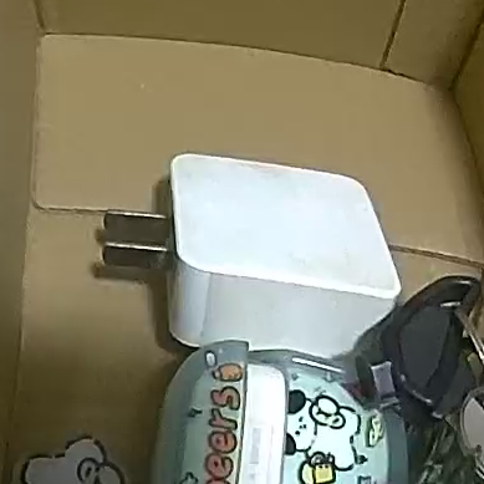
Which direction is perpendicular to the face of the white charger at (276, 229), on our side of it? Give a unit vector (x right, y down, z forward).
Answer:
x=0.18, y=-0.75, z=-0.63
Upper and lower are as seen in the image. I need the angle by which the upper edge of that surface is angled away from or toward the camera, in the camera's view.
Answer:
Away by 51°.
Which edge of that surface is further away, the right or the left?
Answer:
Right.
